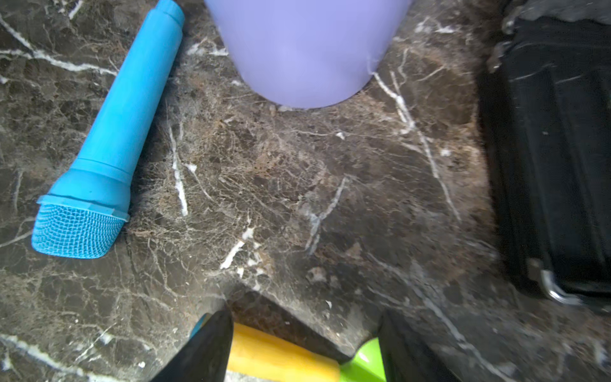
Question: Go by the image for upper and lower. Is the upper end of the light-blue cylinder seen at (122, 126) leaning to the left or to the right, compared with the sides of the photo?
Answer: To the right.

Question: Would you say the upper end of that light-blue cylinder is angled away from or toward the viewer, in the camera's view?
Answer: Away from the viewer.

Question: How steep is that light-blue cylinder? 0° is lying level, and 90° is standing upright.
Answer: 5°.

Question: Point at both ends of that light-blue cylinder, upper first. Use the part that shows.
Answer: (175, 3) and (65, 256)

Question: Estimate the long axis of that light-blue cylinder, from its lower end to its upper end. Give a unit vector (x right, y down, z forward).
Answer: (0.10, -0.93, 0.36)

